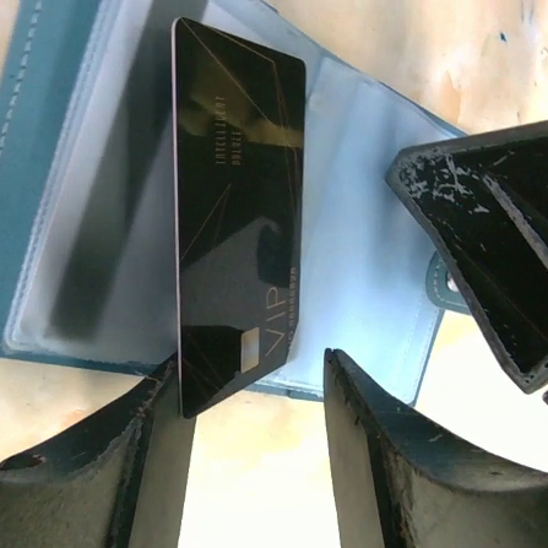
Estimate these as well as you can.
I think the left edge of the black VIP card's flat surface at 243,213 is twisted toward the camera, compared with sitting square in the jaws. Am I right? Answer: yep
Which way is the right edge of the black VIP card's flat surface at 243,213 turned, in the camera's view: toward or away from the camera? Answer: away
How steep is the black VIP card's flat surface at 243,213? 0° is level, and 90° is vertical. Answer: 19 degrees
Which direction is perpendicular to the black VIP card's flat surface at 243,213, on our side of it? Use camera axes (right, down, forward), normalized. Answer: (0.77, 0.15, -0.62)
